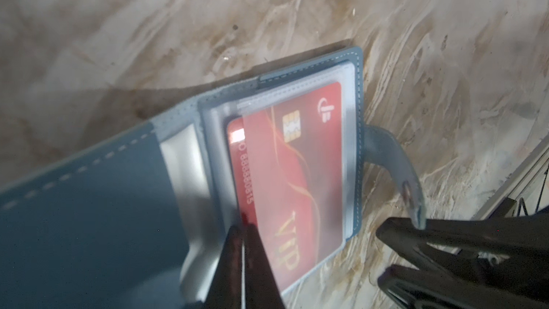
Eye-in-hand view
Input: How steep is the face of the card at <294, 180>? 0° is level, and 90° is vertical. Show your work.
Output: Normal (right, down, forward): [0.62, 0.33, -0.72]
Up: [0.59, 0.37, -0.71]
Result: 3 degrees.
